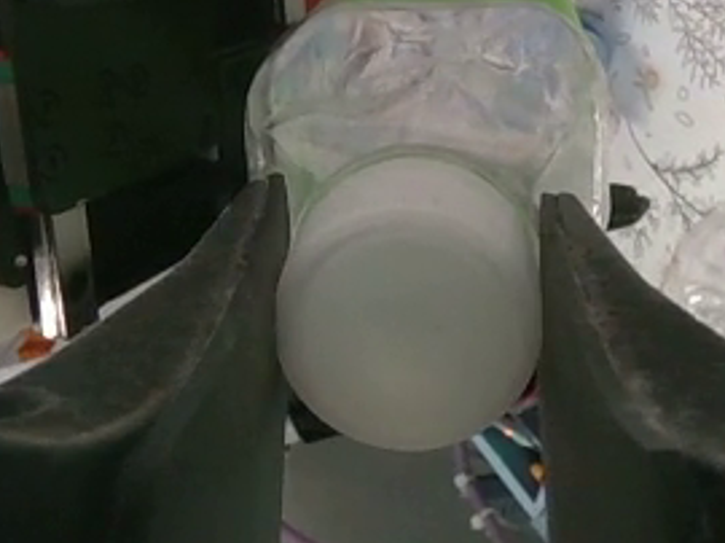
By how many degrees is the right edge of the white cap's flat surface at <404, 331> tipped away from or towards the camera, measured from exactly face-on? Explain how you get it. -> Normal (right, down, forward): x=0.00, y=0.34, z=-0.94
Result: away by 2°
